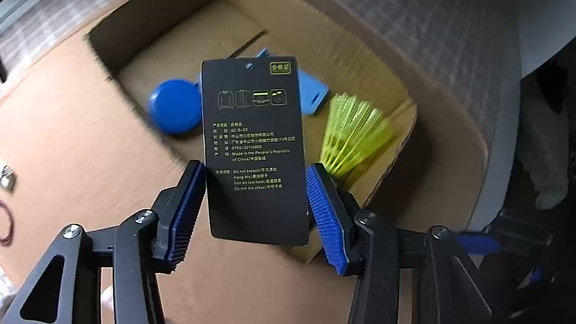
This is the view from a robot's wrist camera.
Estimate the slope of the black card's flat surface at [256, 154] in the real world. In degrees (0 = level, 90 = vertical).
15°
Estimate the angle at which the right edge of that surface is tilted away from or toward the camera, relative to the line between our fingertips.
toward the camera by 3°
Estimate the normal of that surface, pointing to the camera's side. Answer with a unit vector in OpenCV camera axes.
[0.08, 0.03, -1.00]
